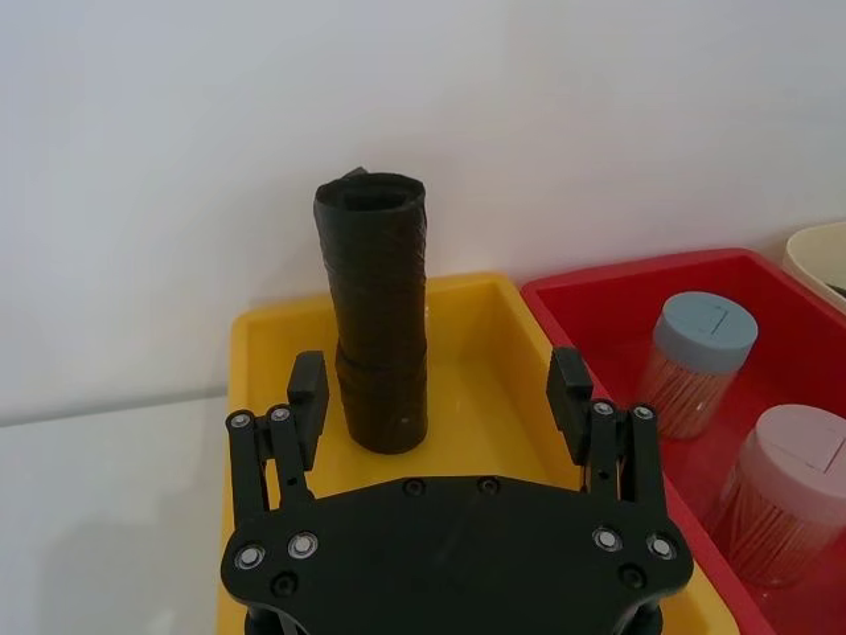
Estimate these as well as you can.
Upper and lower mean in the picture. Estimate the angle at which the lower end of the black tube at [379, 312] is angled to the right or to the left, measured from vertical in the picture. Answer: right by 3°
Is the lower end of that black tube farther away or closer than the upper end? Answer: farther away
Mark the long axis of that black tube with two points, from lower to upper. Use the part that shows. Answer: [388, 453] and [371, 169]
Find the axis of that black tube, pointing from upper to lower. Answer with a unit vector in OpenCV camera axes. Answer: (0.00, 0.79, 0.62)
